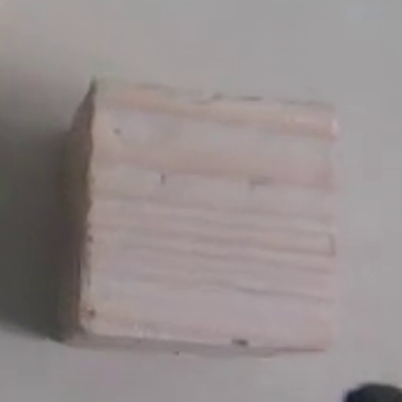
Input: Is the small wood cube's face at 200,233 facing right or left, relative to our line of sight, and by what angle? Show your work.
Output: Normal (right, down, forward): (0.20, -0.18, -0.96)
Result: Right by 11°.
